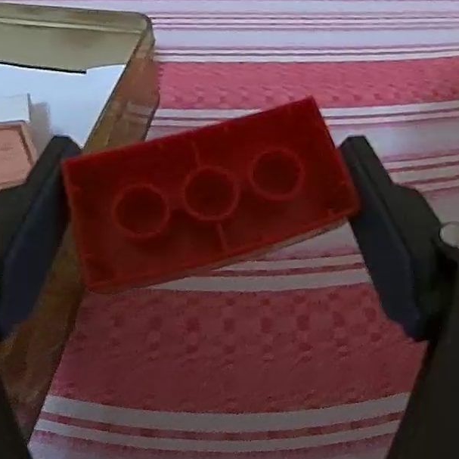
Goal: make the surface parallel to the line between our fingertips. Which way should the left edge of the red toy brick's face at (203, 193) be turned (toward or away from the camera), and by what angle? Turn it away from the camera by 1°
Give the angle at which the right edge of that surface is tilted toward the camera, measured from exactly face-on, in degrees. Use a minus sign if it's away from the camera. -1
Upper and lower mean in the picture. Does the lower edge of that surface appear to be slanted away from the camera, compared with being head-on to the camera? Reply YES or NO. NO
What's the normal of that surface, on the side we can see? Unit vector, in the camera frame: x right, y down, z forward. (0.07, -0.11, -0.99)
